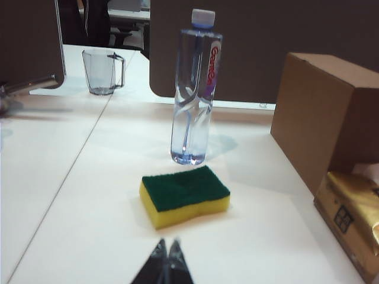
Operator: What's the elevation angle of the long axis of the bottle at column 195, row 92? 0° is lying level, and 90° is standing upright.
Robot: 88 degrees
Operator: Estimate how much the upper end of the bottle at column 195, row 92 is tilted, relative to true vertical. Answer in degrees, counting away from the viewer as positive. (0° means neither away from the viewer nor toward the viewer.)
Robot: -2
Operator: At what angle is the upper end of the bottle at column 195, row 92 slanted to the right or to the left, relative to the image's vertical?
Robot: 7 degrees to the right
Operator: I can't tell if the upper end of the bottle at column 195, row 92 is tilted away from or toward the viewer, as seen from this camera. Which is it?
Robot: toward the viewer
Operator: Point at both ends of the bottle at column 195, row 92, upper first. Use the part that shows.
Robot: column 205, row 10 and column 186, row 164
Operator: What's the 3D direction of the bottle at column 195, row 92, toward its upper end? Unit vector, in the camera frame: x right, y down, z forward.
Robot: [0.11, -0.87, -0.49]
